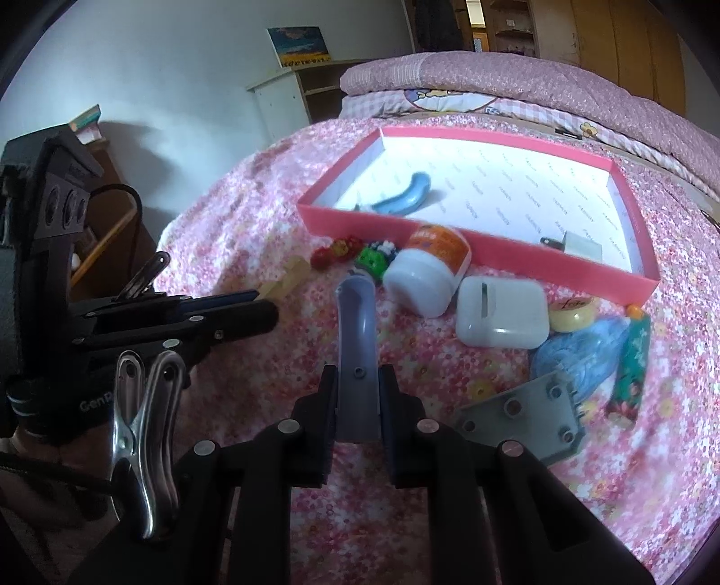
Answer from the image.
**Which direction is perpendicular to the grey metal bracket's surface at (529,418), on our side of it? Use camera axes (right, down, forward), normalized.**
(-0.39, -0.49, -0.77)

